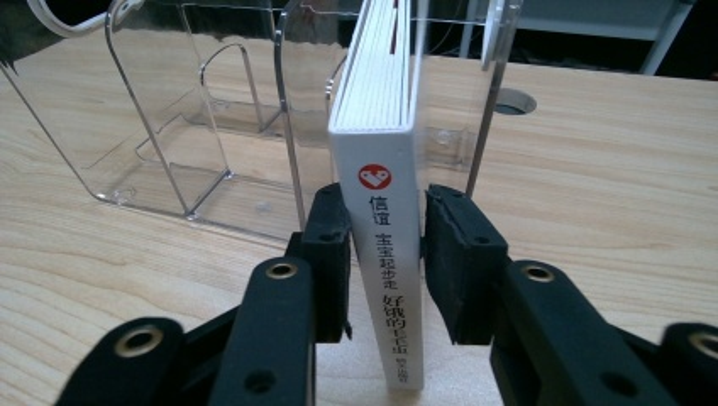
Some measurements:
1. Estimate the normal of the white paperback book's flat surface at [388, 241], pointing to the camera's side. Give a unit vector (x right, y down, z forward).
x=-0.09, y=0.59, z=-0.80
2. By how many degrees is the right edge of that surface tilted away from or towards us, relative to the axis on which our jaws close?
5 degrees towards us
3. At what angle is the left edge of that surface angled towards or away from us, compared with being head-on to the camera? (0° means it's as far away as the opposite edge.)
2 degrees away from us
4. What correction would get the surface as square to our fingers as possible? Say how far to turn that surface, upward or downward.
turn it 19 degrees upward
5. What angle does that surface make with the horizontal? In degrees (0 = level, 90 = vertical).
82 degrees
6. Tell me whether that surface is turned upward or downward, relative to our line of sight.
downward
